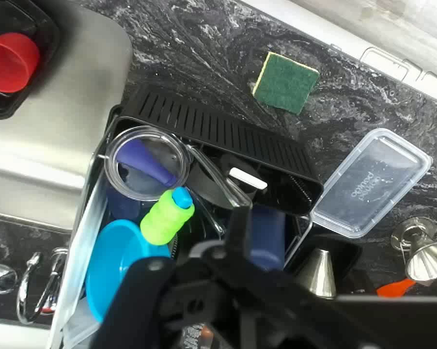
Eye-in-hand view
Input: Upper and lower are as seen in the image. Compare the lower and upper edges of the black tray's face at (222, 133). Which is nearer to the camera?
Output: The lower edge
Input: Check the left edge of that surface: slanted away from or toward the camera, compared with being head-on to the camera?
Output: Toward the camera
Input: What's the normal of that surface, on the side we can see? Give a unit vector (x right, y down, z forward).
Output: [0.35, -0.80, -0.48]
